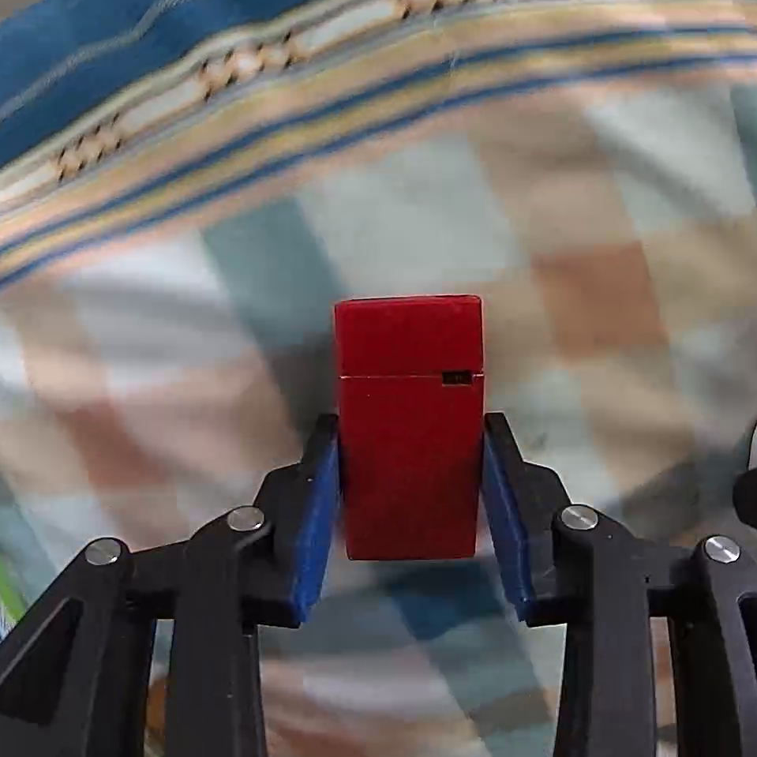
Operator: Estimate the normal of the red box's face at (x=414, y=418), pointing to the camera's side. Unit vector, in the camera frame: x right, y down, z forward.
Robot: [-0.05, 0.26, -0.96]
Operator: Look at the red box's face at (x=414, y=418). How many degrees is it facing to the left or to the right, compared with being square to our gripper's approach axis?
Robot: 0 degrees
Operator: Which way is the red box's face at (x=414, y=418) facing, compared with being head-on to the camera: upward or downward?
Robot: down
